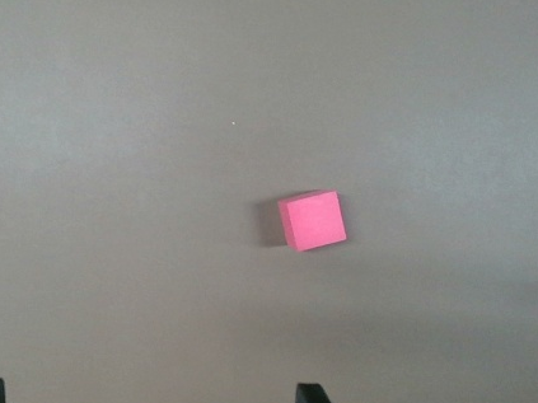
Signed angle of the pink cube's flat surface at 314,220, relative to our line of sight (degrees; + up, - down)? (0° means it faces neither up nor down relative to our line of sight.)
-4

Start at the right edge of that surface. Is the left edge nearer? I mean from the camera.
Yes

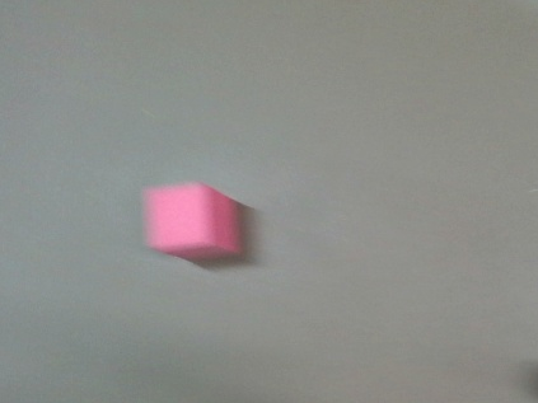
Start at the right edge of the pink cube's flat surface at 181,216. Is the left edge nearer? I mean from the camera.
No

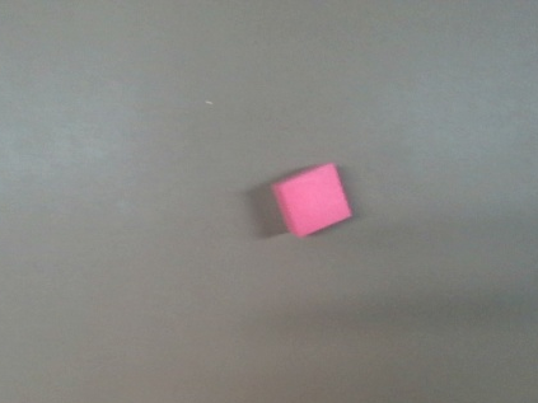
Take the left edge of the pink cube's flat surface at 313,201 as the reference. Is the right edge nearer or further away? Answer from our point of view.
Further away

